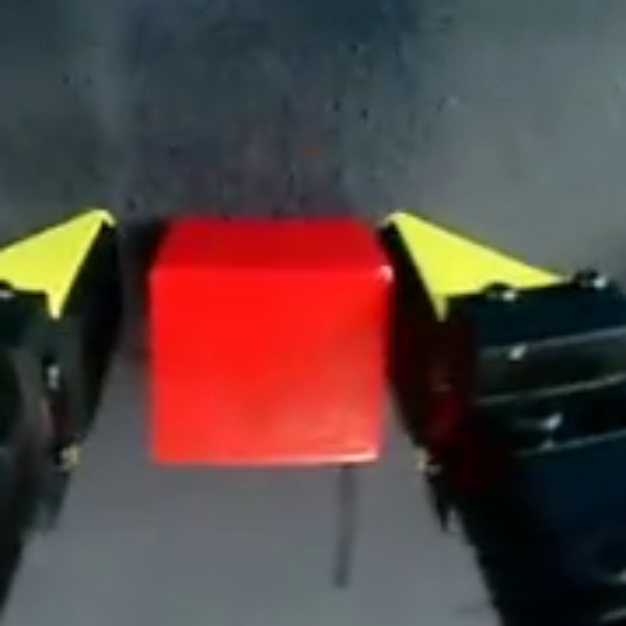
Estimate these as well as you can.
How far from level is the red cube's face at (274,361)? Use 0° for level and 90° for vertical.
1 degree
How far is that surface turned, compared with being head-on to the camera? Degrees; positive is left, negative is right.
-4
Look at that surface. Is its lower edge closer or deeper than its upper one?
Deeper
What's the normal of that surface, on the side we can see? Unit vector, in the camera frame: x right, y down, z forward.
(0.12, 0.32, -0.94)
